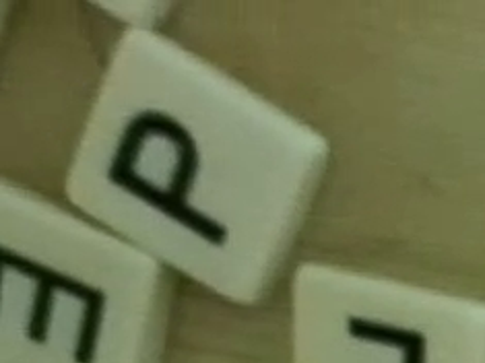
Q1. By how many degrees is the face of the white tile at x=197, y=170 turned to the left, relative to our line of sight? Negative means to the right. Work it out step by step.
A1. Normal (right, down, forward): (-0.54, 0.04, -0.84)
Result: 34

